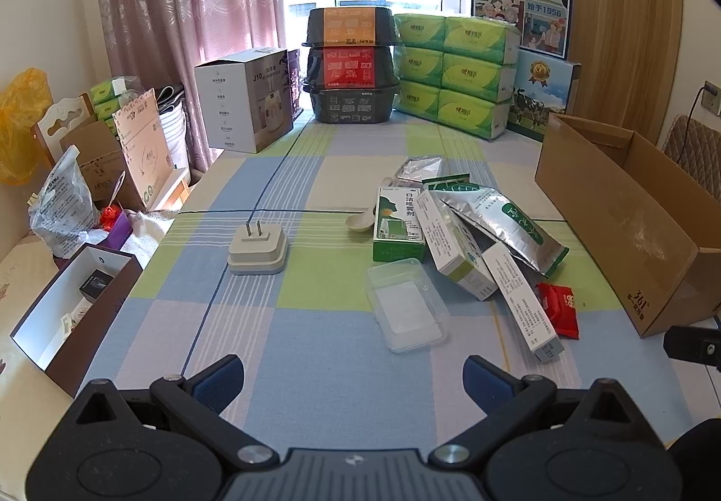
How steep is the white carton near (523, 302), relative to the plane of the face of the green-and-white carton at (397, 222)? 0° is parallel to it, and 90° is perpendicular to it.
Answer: 1 deg
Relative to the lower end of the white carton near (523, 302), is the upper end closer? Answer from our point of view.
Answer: no
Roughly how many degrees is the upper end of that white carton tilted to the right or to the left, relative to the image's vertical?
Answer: left by 27 deg
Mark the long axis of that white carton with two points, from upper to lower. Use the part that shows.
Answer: (491, 245) and (550, 359)
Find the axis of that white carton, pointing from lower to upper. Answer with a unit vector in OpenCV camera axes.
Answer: (-0.11, -0.64, 0.76)
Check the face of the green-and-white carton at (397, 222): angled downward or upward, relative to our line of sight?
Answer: up
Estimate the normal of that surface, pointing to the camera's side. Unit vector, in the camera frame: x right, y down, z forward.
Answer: (-0.02, -0.75, -0.67)
